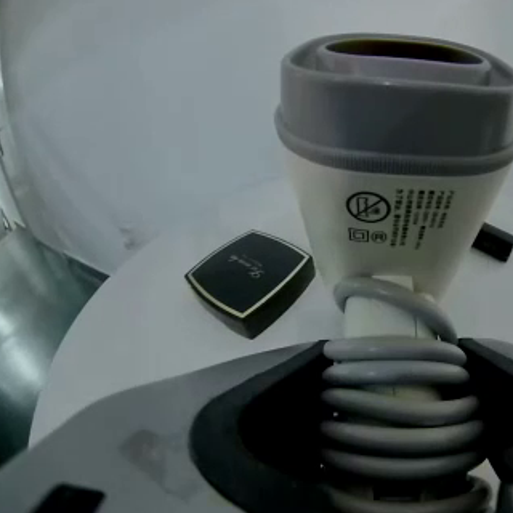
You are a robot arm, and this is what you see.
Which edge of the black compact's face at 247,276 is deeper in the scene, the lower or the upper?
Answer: upper
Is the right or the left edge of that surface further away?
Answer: left
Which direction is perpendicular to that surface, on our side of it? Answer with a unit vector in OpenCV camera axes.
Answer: [-0.22, -0.71, -0.67]
